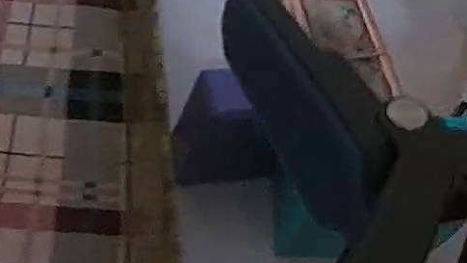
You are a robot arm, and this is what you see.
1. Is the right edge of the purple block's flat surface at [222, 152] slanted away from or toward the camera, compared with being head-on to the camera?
away
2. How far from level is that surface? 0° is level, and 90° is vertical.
89°
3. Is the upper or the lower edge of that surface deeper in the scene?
the lower edge
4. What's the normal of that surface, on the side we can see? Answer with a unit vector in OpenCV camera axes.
x=0.25, y=0.81, z=-0.54
